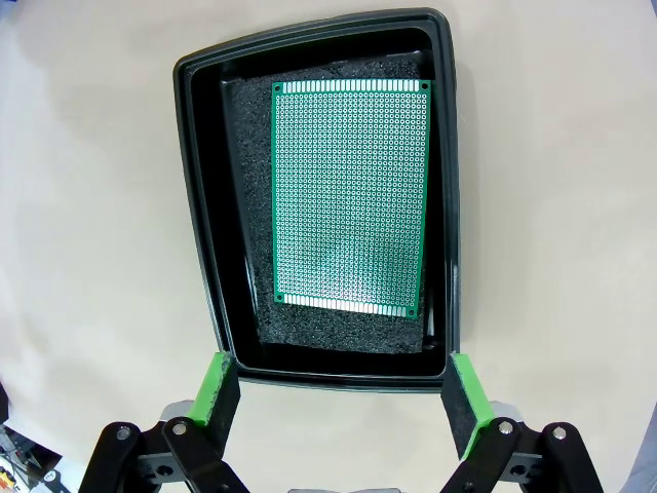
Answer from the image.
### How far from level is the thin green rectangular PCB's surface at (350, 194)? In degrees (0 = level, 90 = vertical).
1 degree.

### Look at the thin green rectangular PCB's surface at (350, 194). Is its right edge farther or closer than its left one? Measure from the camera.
Closer.

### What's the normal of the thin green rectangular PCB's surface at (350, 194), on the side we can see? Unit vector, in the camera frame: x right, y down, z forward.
(-0.25, 0.25, -0.94)

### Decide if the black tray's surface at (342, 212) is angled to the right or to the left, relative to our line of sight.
To the left.

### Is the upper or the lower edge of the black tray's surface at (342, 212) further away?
The lower edge.

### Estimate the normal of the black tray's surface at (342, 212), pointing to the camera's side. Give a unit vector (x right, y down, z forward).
(-0.25, 0.25, -0.93)

